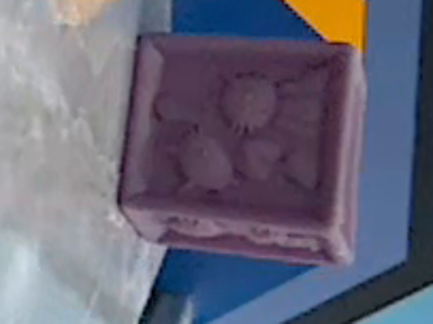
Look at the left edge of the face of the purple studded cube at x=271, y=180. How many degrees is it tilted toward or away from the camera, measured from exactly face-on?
Toward by 4 deg.

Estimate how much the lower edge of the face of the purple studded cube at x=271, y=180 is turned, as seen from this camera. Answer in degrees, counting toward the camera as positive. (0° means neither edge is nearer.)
9

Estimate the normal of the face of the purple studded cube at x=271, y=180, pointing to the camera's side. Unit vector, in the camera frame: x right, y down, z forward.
x=0.04, y=-0.16, z=-0.99

